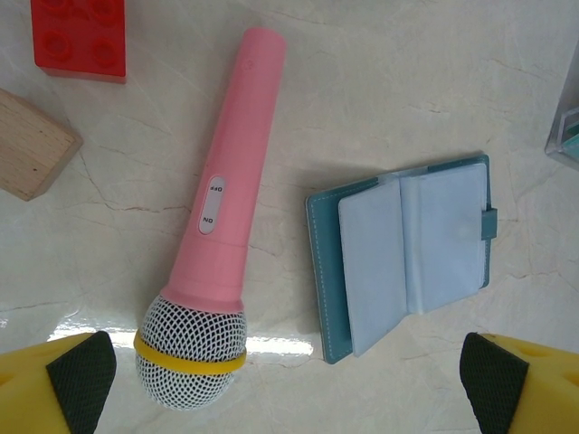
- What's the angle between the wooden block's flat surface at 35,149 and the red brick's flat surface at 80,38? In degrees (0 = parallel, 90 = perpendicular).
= 6 deg
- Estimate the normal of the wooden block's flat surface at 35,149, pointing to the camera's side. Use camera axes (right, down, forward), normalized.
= [0.43, 0.16, -0.89]
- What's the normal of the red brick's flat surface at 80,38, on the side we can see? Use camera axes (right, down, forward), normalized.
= [0.43, 0.26, -0.87]
